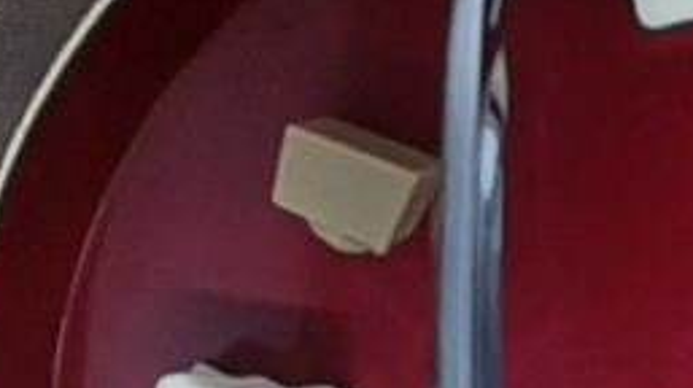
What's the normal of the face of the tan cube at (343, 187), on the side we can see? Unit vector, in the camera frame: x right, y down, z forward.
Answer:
[-0.37, 0.15, -0.92]
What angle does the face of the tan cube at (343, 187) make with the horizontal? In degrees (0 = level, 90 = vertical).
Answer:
9°
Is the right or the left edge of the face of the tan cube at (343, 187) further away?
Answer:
Left
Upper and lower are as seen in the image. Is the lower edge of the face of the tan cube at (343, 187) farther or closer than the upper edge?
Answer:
Farther
